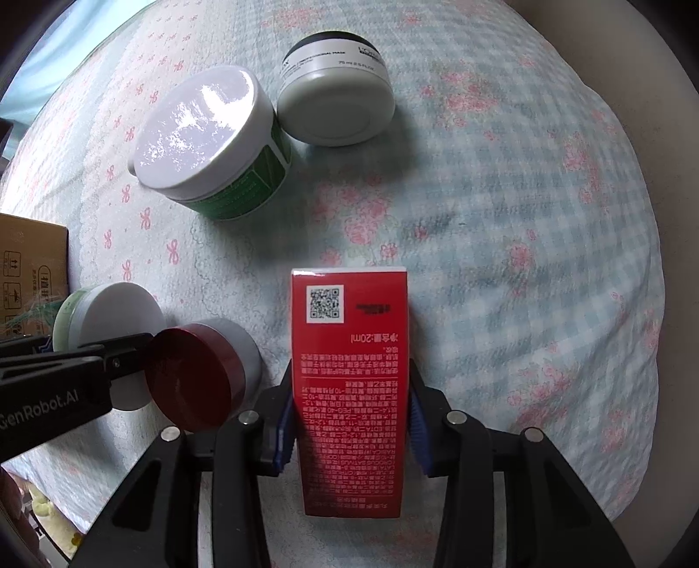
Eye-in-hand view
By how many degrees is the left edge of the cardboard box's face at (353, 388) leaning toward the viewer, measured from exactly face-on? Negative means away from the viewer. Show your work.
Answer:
Normal (right, down, forward): (-0.05, -0.15, -0.99)
Result: -2
